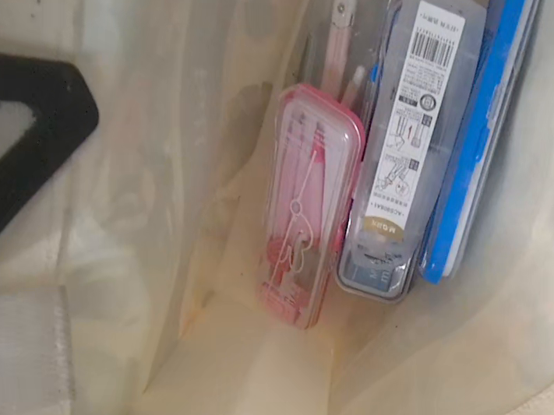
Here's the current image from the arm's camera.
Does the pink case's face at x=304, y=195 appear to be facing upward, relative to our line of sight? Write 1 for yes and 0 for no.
0
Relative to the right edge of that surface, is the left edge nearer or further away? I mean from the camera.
Further away
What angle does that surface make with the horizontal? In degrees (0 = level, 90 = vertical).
27°
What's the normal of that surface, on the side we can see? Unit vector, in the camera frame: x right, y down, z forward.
(-0.61, 0.18, -0.77)
